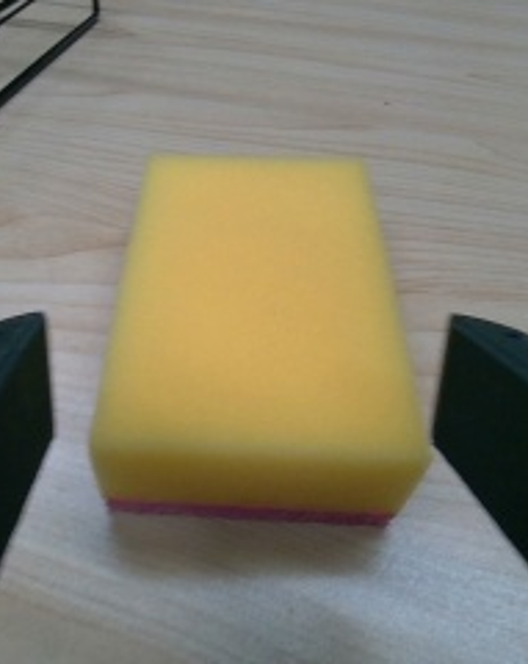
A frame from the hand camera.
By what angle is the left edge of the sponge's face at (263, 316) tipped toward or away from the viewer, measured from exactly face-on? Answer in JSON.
{"direction": "toward", "degrees": 6}
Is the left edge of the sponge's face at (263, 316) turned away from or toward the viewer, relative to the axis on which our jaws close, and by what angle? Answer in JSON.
{"direction": "away", "degrees": 1}
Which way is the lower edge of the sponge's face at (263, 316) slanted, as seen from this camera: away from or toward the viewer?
Toward.
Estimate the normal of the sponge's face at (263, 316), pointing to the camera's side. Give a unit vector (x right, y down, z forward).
x=0.08, y=-0.66, z=-0.75
